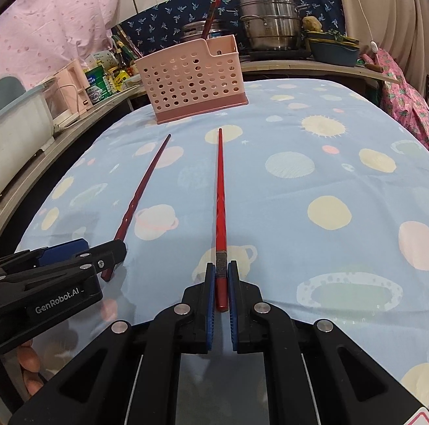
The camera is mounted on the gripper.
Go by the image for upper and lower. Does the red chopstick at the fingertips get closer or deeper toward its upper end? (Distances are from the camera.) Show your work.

Ends: upper x=220, y=128; lower x=221, y=312
Axis, lower to upper (right, down, forward): x=0.02, y=-0.70, z=0.71
Result: Deeper.

